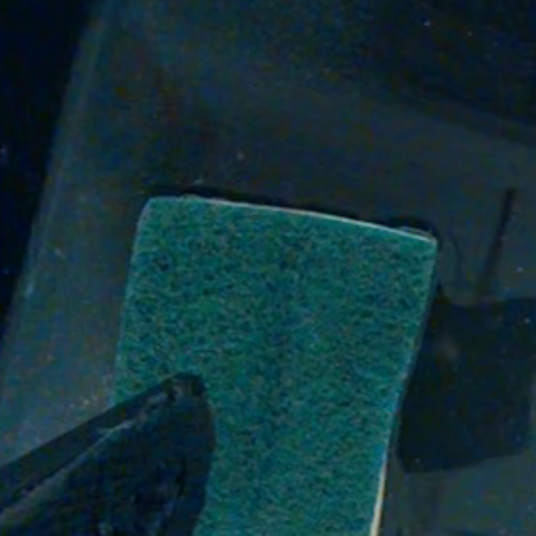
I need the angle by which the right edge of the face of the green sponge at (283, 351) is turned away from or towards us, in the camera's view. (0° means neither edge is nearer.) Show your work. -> Normal (right, down, forward): (-0.13, 0.06, -0.99)
Result: 6° towards
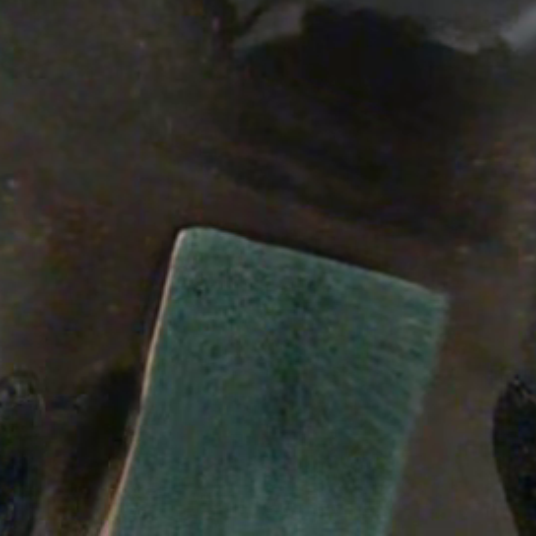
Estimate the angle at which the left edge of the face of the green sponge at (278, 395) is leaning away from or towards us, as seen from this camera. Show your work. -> Normal (right, down, forward): (0.11, -0.13, -0.99)
Result: 7° towards
